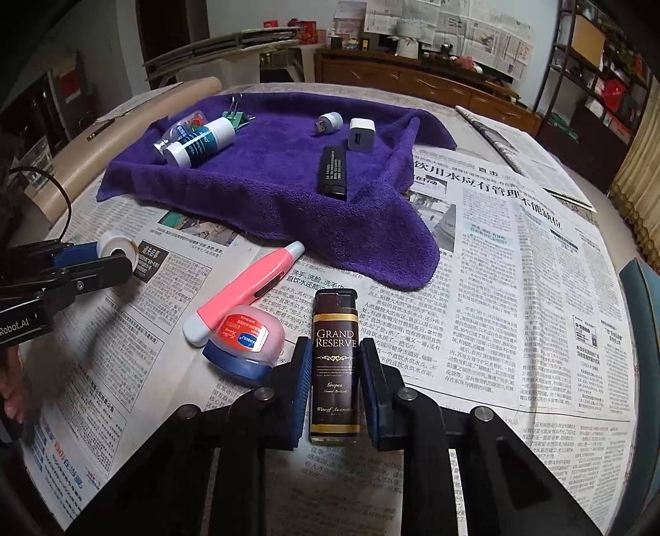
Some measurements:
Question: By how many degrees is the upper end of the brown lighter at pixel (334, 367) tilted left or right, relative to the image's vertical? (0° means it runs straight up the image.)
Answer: 0 degrees.

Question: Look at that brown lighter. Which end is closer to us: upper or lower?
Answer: Lower.

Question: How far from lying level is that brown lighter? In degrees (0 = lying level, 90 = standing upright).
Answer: 0 degrees.

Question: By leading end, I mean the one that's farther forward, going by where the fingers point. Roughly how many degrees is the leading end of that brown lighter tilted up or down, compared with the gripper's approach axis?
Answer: 44 degrees up.

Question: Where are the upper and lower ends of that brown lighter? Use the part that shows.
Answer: (335, 288) and (334, 445)

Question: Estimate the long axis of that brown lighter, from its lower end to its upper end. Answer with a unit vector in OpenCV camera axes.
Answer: (0.01, -0.82, 0.57)

